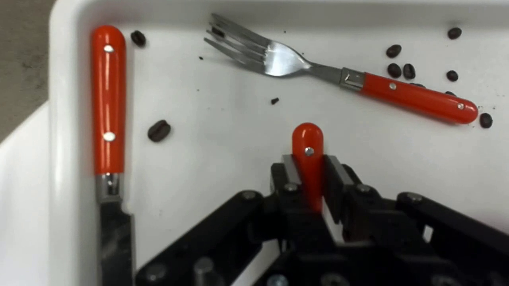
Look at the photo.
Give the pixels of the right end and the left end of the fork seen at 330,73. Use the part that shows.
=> 476,117 and 204,35
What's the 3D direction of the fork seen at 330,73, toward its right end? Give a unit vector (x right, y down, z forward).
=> (0.96, 0.27, 0.07)
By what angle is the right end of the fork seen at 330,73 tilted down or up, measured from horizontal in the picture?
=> 17° down
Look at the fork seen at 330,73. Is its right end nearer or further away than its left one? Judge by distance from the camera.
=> Further away
